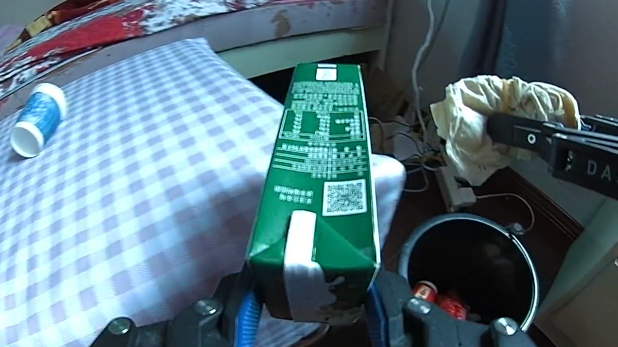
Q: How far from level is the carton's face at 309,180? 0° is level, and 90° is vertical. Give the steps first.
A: Normal (right, down, forward): (-0.04, -0.70, -0.72)
Up: (-0.02, -0.74, -0.67)
Result: 3 degrees
